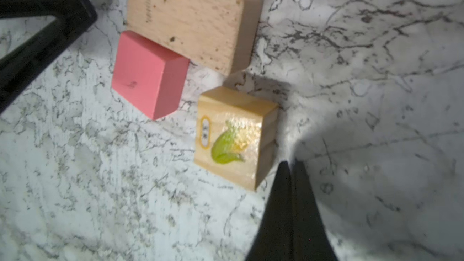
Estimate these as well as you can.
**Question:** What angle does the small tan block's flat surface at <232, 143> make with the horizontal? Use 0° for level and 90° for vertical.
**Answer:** 1 deg

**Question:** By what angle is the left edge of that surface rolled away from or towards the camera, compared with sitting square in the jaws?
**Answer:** away from the camera by 22 deg

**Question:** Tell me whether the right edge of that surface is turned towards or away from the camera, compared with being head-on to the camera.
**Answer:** towards the camera

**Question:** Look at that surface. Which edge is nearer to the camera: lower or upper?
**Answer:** the upper edge

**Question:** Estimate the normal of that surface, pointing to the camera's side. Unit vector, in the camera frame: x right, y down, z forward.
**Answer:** [-0.57, 0.37, -0.73]

